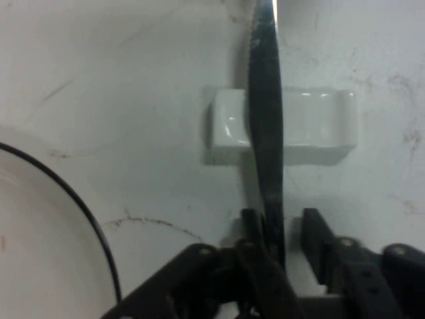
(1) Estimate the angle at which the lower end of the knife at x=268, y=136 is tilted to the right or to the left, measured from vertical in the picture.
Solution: To the right by 3 degrees
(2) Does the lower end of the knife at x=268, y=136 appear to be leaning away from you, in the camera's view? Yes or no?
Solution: No
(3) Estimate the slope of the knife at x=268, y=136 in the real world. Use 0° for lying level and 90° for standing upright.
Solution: 7 degrees
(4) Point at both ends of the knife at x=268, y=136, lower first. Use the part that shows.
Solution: x=277, y=268 and x=260, y=0
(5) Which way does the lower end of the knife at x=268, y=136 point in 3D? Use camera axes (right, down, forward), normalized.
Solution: x=0.05, y=0.99, z=-0.10
